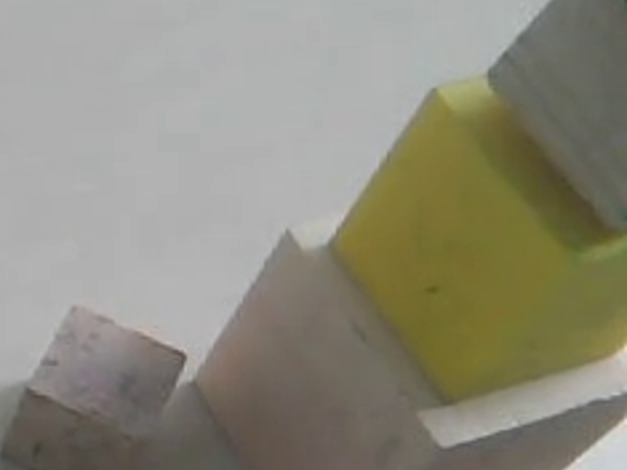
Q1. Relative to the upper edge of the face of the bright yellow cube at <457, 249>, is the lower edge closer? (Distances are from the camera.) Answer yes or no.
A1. No

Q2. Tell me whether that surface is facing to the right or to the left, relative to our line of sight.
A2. Left

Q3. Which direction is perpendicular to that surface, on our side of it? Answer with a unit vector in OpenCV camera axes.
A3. [-0.77, 0.20, -0.61]

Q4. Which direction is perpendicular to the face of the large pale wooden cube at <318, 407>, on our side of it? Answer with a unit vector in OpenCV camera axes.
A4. [-0.78, 0.18, -0.59]

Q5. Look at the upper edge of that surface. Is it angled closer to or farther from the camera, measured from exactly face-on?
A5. Closer

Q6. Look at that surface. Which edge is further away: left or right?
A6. Left

